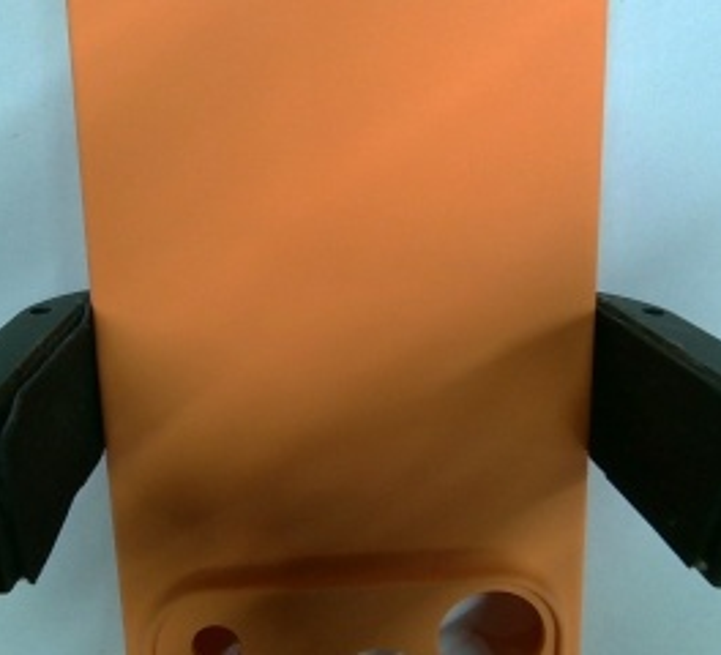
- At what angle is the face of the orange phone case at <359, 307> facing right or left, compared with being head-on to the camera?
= Right by 5 degrees.
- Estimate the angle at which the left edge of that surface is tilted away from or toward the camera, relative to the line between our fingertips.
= 0 degrees.
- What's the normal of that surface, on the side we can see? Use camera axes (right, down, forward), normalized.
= x=0.09, y=0.17, z=-0.98
